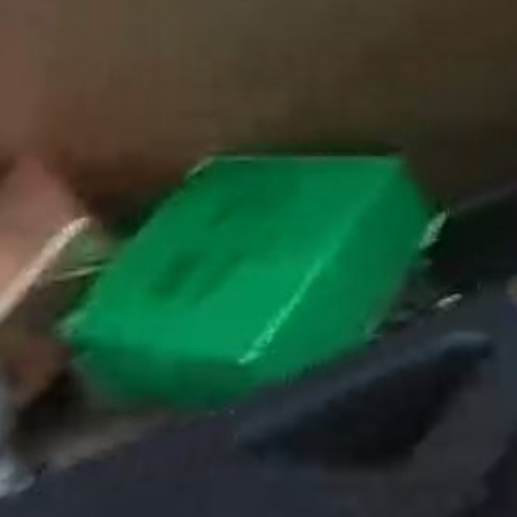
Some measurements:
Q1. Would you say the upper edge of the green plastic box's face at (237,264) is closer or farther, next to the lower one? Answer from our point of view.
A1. farther

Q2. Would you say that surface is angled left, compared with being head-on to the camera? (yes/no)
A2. yes

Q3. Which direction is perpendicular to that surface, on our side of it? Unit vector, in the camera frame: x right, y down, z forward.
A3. x=-0.44, y=-0.75, z=-0.49

